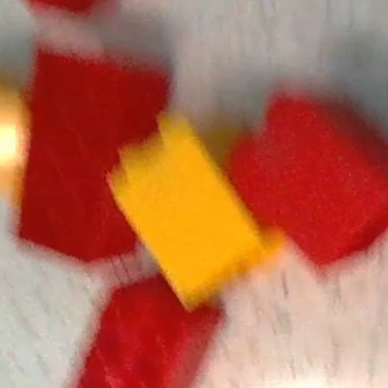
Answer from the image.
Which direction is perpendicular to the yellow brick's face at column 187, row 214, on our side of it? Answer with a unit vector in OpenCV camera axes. (-0.60, 0.10, -0.79)
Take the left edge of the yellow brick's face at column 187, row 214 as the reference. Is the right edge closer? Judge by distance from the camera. Yes.
